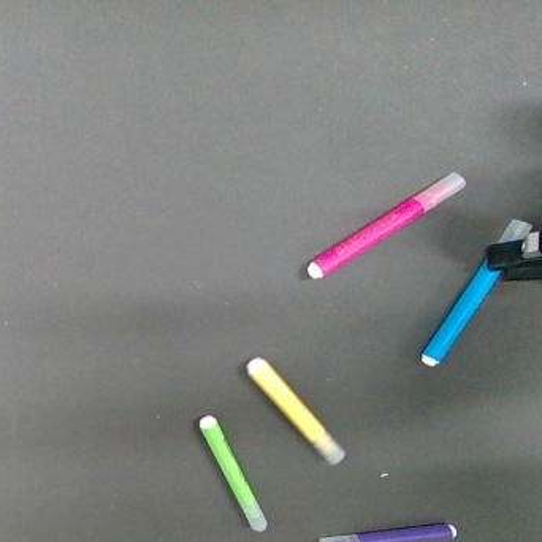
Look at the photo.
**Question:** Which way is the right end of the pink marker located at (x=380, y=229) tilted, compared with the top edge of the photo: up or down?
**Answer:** Up

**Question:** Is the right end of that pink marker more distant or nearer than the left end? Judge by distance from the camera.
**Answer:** More distant

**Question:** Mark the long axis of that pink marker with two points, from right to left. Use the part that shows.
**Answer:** (x=462, y=177) and (x=309, y=274)

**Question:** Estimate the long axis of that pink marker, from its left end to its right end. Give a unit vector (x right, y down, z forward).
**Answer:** x=0.81, y=-0.53, z=0.23

